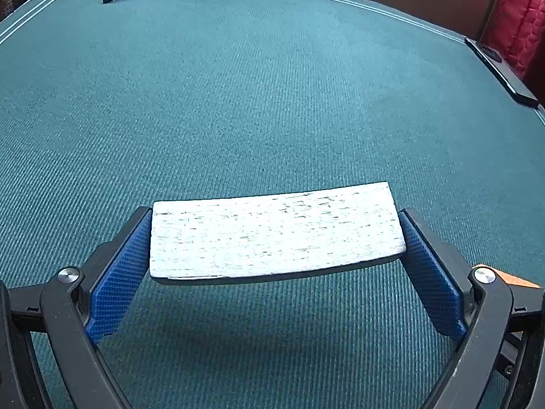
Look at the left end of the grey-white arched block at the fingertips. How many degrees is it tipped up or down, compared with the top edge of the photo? 7° down
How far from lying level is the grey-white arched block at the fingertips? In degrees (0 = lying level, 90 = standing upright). 12°
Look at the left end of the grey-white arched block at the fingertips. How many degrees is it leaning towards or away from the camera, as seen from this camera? 3° towards the camera
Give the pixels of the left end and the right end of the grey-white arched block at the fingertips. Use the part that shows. <147, 245> and <400, 216>
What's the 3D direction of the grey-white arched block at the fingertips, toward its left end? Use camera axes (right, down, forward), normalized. [-0.99, 0.11, -0.04]
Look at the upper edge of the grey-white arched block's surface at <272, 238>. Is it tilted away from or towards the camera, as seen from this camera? away from the camera
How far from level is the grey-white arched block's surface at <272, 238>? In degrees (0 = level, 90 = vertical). 12°
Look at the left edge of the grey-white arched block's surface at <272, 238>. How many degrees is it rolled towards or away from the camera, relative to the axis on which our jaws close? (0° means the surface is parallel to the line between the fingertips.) 1° away from the camera
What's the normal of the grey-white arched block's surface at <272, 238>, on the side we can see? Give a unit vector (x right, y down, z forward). [-0.02, -0.47, -0.88]
